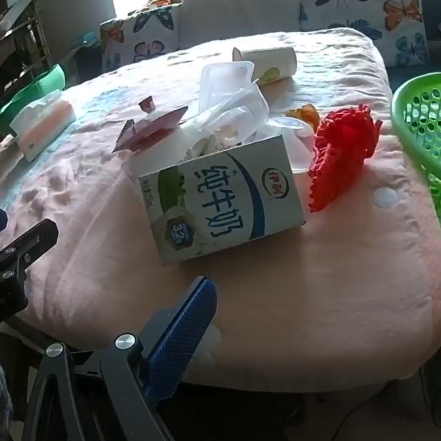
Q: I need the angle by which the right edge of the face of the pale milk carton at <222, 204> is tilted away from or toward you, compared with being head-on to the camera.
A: Toward by 8 degrees.
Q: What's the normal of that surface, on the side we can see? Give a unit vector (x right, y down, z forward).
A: [-0.14, 0.06, -0.99]
